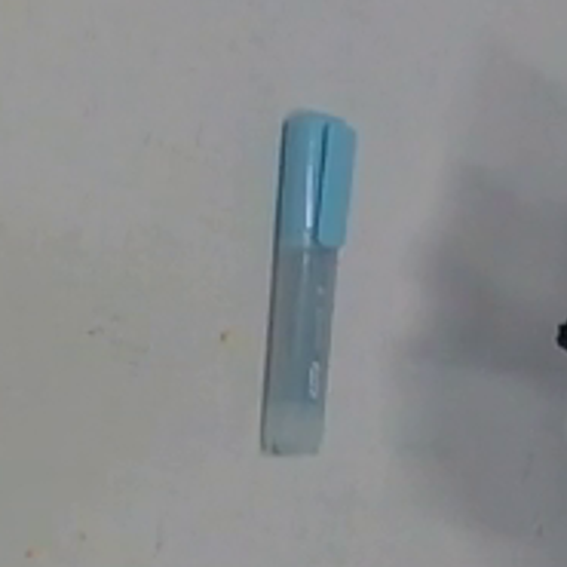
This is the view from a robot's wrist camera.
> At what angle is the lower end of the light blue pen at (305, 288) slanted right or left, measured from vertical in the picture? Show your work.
Ends: lower (289, 456); upper (321, 111)
Result: 5 deg left.
